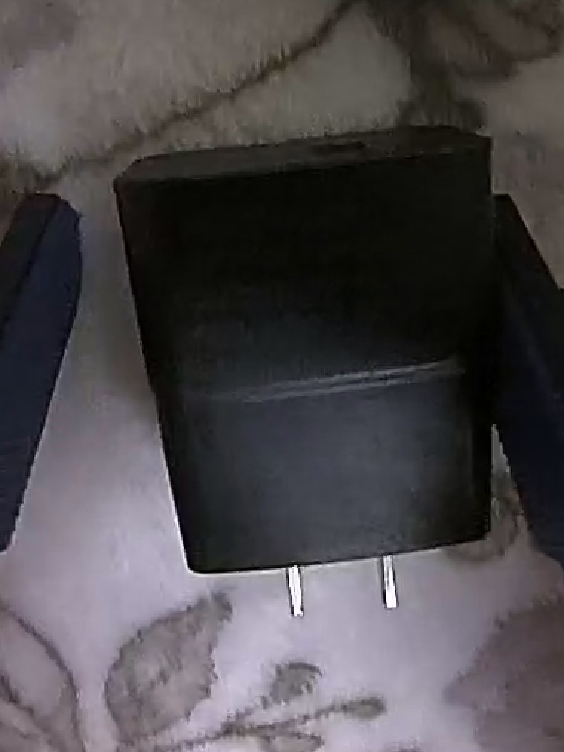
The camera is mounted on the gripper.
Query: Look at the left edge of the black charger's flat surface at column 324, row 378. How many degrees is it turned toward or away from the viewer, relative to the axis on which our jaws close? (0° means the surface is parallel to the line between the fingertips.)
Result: 4° away.
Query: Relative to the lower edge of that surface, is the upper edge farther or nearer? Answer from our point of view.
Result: Nearer.
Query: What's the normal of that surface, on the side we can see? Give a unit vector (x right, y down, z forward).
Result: x=-0.03, y=0.47, z=-0.88
